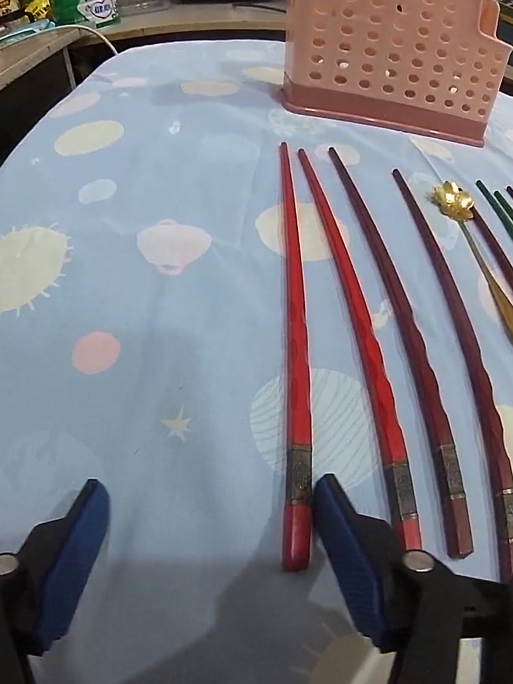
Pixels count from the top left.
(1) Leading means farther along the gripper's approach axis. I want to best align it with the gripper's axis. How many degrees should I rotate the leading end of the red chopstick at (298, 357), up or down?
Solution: turn it 45 deg down
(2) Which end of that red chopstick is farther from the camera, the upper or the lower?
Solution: upper
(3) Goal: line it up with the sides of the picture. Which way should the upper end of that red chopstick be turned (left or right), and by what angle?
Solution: turn it 2 deg right
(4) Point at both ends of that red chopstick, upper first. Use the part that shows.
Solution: (282, 143) and (295, 571)
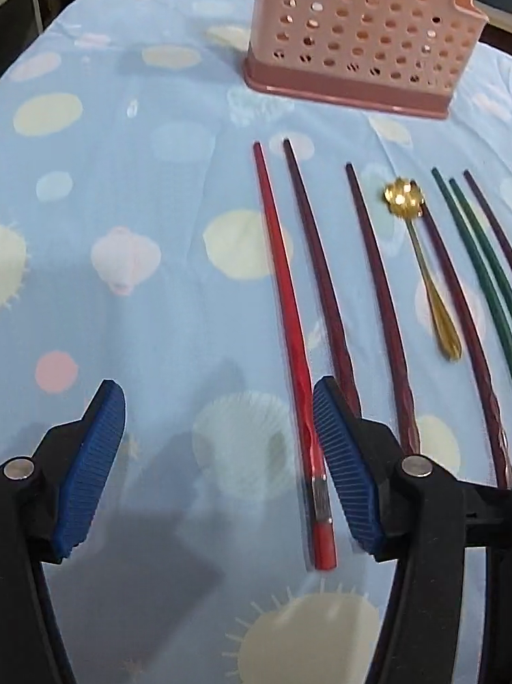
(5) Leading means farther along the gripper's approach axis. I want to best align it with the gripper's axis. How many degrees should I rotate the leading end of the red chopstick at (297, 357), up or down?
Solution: turn it 41 deg down
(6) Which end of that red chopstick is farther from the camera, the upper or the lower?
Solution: upper
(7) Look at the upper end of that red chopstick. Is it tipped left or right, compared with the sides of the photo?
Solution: left
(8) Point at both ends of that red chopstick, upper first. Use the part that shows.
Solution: (255, 143) and (326, 571)
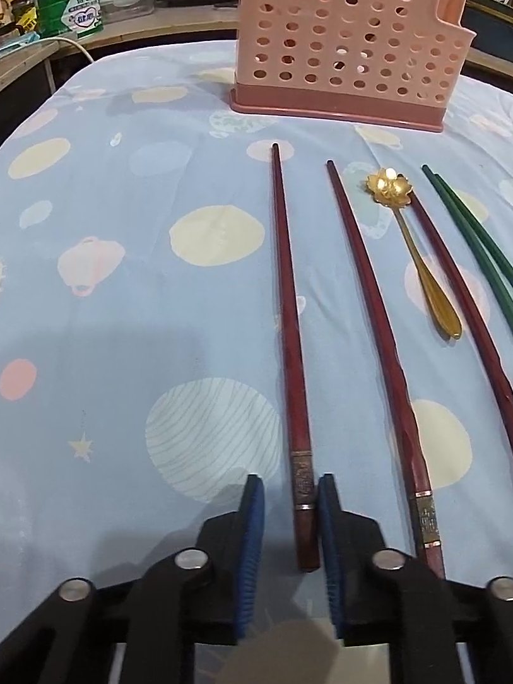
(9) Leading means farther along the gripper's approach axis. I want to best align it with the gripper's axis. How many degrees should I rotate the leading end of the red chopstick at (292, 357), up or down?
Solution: turn it 49 deg down
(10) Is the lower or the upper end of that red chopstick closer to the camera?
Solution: lower
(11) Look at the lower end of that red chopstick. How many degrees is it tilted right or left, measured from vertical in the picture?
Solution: 5 deg right
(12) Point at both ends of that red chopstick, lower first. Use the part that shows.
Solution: (309, 571) and (274, 143)
